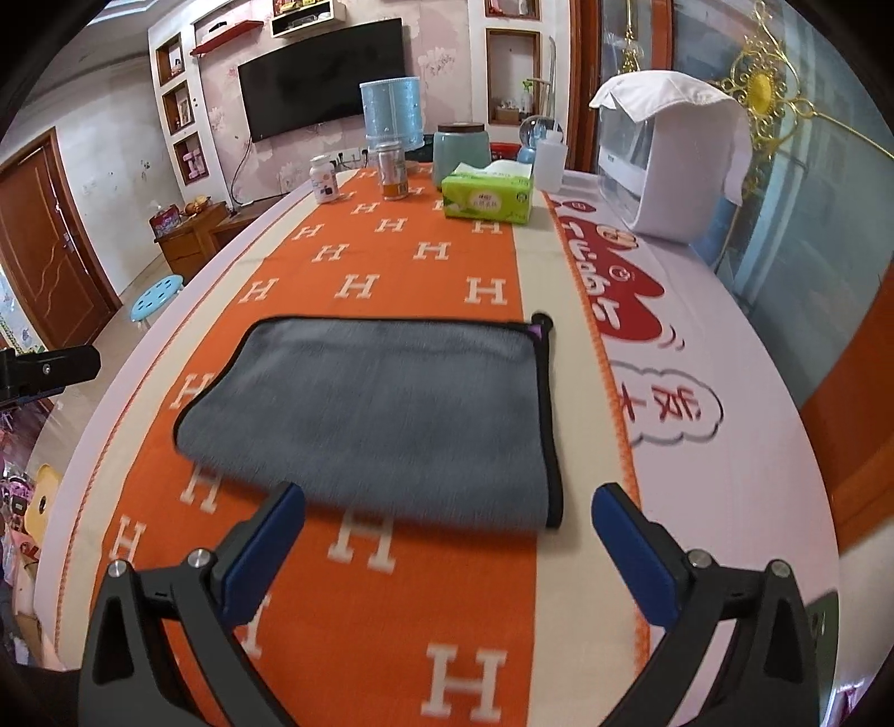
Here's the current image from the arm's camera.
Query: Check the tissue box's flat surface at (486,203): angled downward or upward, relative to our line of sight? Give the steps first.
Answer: Normal (right, down, forward): (-0.28, 0.68, -0.68)
Result: Downward
